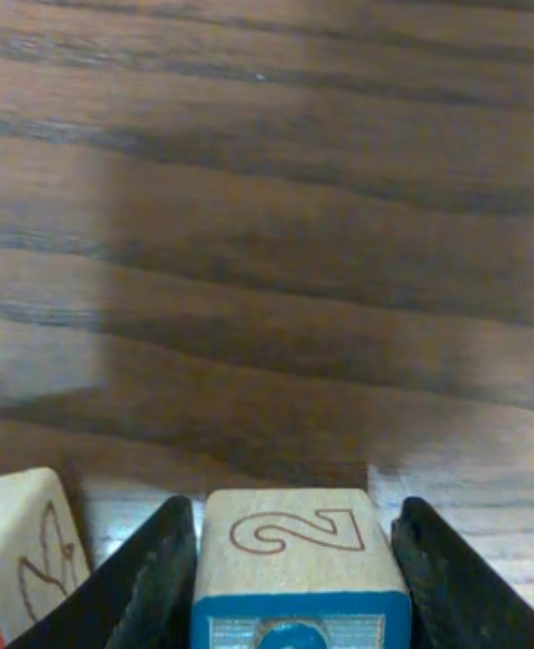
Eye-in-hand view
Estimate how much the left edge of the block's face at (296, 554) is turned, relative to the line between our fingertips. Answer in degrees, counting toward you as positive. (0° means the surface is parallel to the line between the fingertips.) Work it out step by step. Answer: Normal (right, down, forward): [0.00, -0.98, -0.18]
Line between the fingertips: [1.00, 0.01, -0.04]
Result: 0
